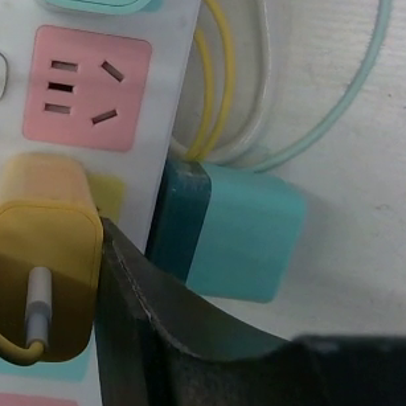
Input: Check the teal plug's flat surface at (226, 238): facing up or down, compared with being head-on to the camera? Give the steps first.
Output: Normal (right, down, forward): (0.26, 0.29, -0.92)
Result: down
